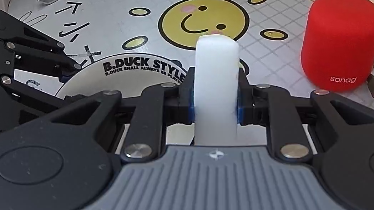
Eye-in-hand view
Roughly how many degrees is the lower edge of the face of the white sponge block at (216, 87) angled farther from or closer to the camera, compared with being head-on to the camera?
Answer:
7 deg farther.
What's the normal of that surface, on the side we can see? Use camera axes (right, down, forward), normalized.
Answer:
x=-0.10, y=0.19, z=-0.98
